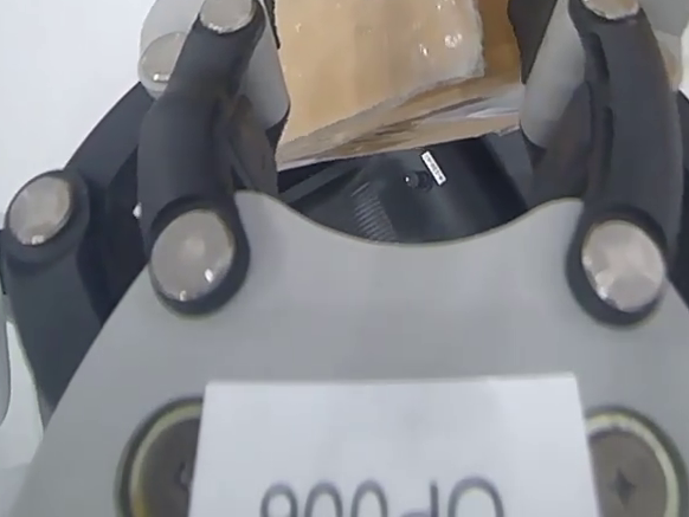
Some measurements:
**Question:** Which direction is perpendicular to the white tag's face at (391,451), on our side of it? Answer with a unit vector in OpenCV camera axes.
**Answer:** x=-0.09, y=-0.31, z=-0.95

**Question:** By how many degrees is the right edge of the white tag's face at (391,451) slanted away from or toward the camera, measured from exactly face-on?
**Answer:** 1° toward

